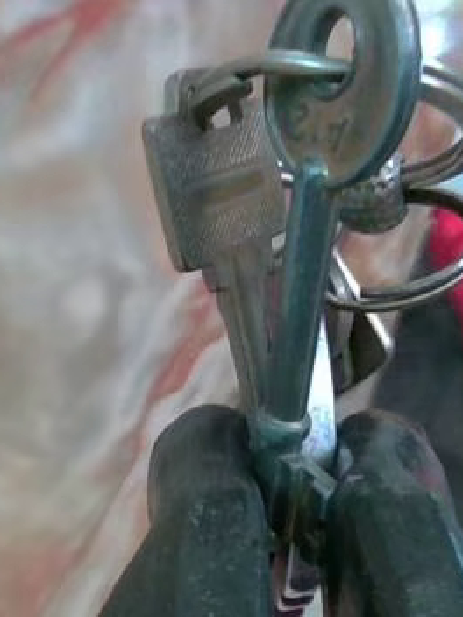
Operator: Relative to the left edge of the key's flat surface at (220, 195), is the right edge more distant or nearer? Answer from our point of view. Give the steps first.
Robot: Normal (right, down, forward): (-0.23, 0.08, -0.97)
Result: nearer
